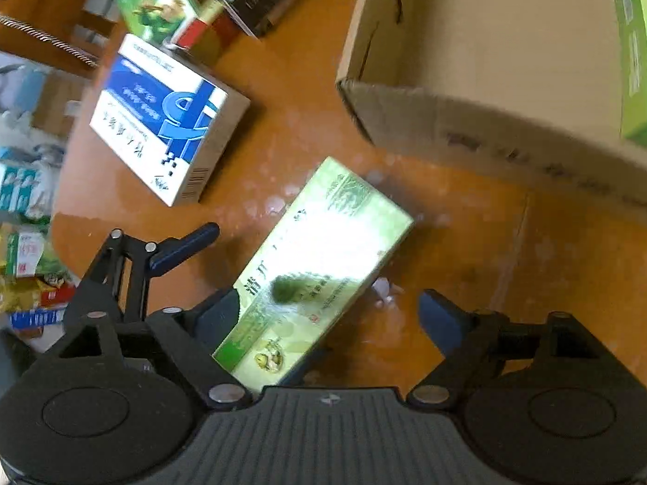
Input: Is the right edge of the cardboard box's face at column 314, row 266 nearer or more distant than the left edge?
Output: nearer
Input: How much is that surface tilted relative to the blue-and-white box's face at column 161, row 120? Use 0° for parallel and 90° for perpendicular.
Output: 6°
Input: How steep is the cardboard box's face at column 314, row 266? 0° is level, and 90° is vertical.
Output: 2°
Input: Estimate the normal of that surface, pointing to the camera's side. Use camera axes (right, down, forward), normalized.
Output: [-0.30, 0.02, -0.95]
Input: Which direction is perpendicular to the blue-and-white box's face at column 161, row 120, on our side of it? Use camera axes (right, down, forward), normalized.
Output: [-0.31, 0.13, -0.94]
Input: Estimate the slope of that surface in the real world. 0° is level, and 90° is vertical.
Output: 8°
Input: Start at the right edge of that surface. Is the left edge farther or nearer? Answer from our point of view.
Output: farther
